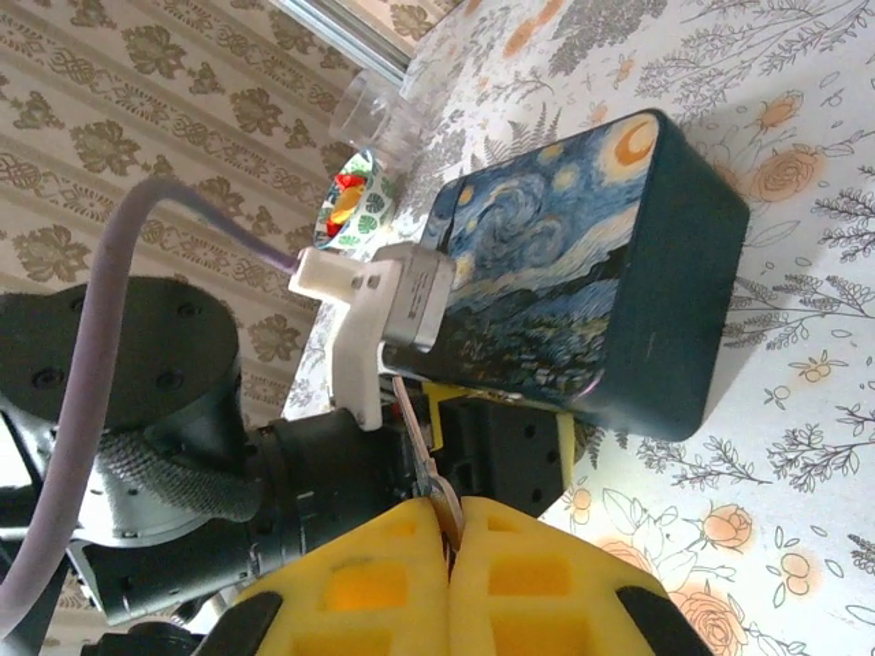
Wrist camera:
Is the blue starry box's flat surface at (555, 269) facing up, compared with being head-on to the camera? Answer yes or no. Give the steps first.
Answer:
Normal (right, down, forward): x=-0.78, y=-0.35, z=-0.52
Result: Yes.
